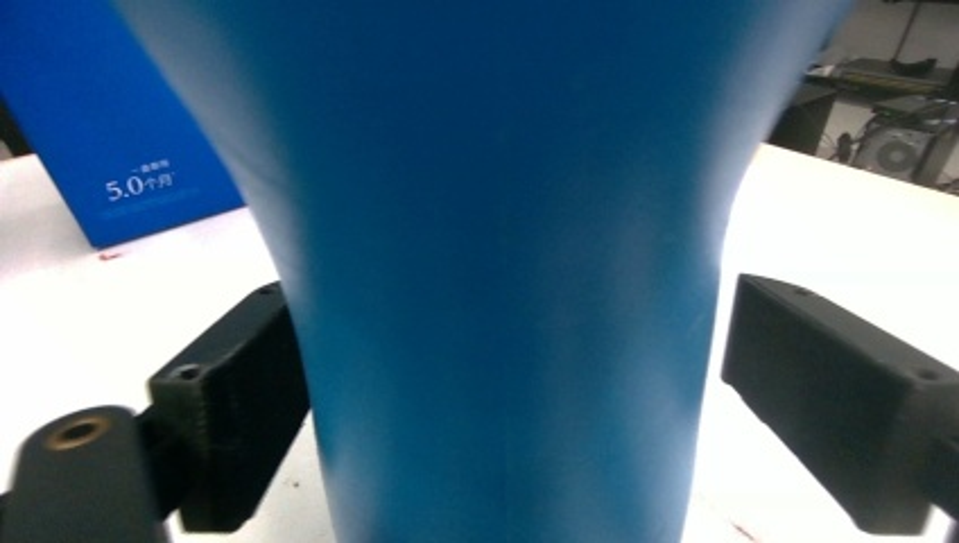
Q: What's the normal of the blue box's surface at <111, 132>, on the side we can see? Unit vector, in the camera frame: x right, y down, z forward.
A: [0.58, 0.41, -0.70]
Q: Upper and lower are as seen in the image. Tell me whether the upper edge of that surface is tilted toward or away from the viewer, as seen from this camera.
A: toward
